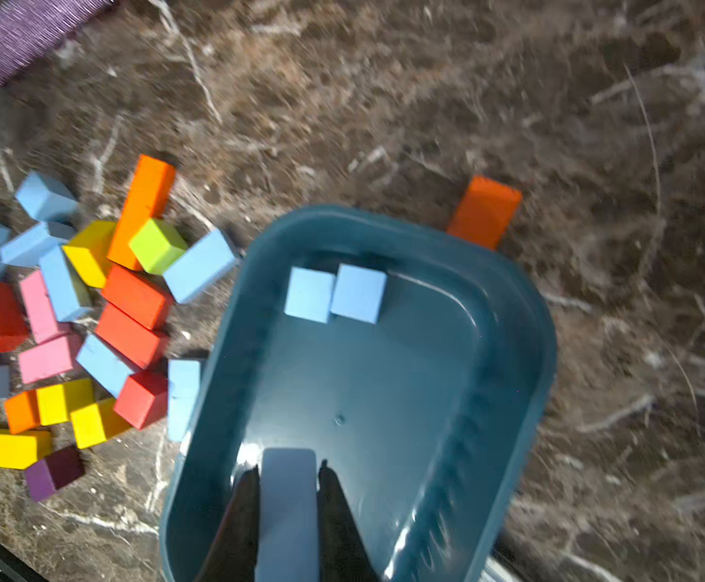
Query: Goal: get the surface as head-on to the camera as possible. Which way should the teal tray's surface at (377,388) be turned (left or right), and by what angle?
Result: 0 deg.
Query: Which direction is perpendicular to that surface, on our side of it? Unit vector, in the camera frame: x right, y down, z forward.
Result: [-0.07, -0.05, -1.00]
